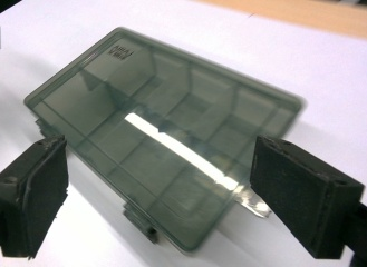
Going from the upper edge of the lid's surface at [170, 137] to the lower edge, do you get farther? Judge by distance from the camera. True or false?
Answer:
false
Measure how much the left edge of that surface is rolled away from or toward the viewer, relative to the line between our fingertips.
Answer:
8 degrees away from the viewer
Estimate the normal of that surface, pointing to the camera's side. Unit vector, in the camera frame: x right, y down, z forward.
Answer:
(0.01, -0.60, -0.80)
